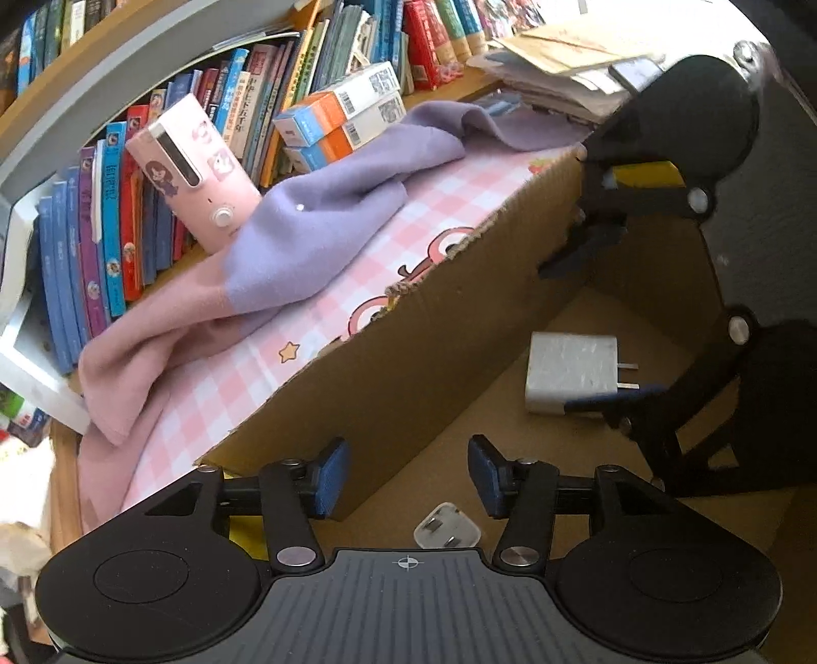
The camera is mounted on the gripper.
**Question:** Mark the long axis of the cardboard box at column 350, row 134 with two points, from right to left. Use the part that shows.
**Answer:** column 404, row 101 and column 297, row 171

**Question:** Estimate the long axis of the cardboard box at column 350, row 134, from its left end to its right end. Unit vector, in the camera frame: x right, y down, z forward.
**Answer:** x=0.71, y=-0.67, z=0.20

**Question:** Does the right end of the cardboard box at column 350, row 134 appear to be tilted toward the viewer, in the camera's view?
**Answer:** no

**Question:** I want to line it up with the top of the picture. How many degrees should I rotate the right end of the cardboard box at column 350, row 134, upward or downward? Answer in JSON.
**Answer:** {"turn": "down", "degrees": 33}

